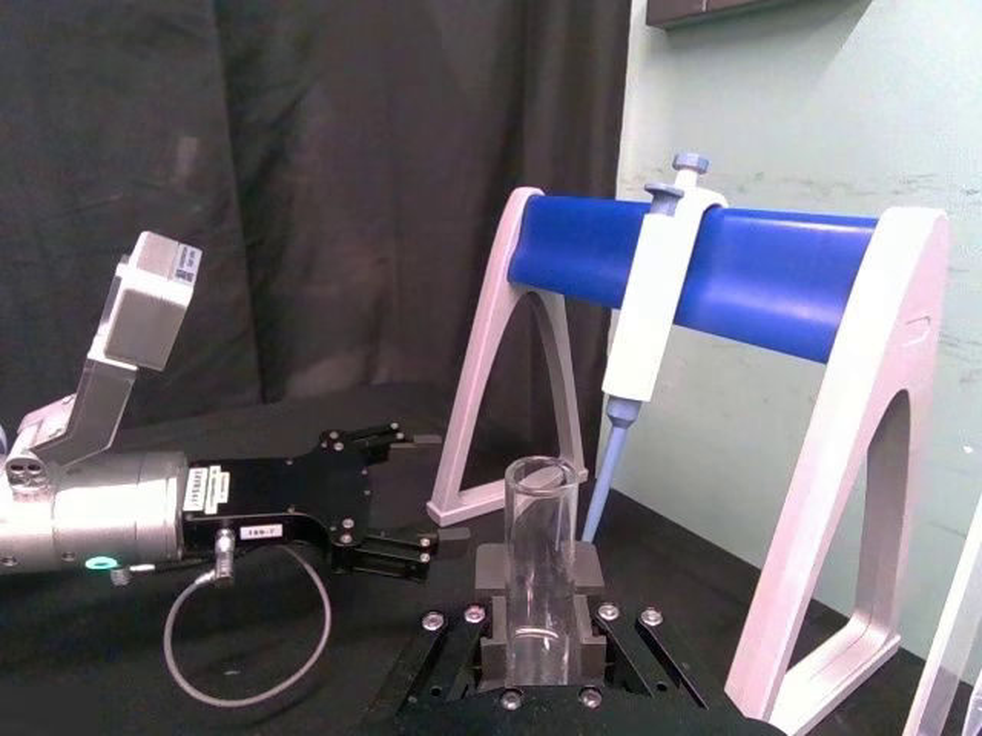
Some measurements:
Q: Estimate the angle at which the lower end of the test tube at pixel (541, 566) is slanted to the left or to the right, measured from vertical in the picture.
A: To the left by 1°.
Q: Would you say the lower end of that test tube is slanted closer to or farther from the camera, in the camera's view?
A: Farther from the camera.
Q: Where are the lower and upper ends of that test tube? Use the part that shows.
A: (539, 687) and (543, 457)
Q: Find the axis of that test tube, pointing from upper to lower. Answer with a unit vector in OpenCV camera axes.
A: (0.00, 0.98, 0.20)
